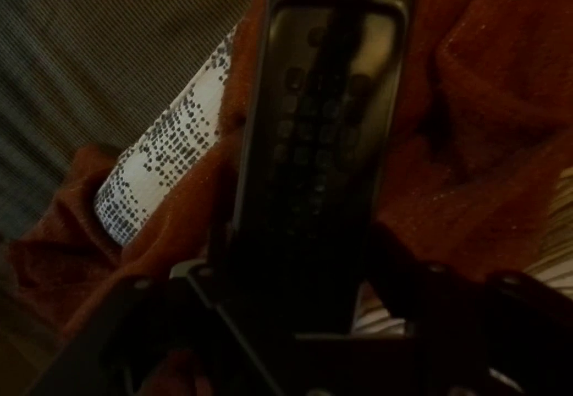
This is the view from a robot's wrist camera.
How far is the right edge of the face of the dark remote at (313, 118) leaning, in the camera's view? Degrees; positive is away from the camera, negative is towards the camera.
6

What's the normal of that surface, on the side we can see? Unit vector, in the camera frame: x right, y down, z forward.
[0.04, 0.18, -0.98]

